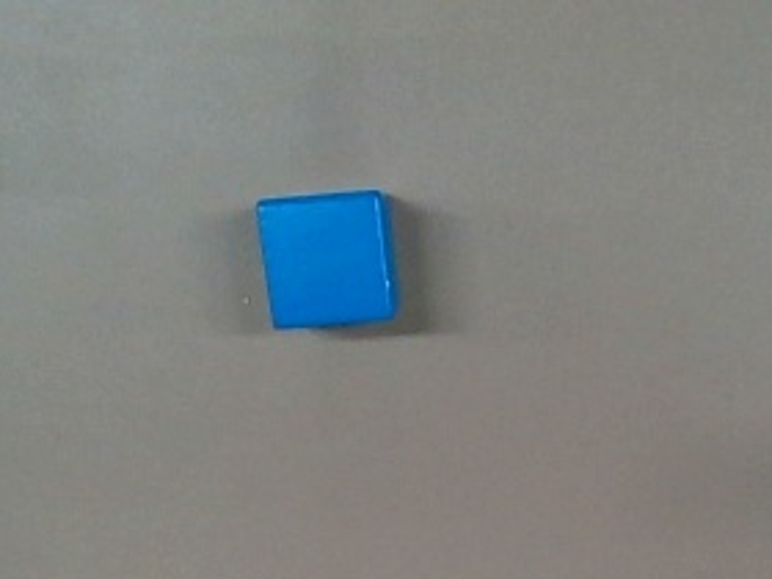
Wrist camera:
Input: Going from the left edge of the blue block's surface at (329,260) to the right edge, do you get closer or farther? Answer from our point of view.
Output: closer
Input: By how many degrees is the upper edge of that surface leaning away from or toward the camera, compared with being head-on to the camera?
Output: 4° toward the camera
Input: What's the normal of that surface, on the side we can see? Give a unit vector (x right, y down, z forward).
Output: (-0.10, 0.09, -0.99)
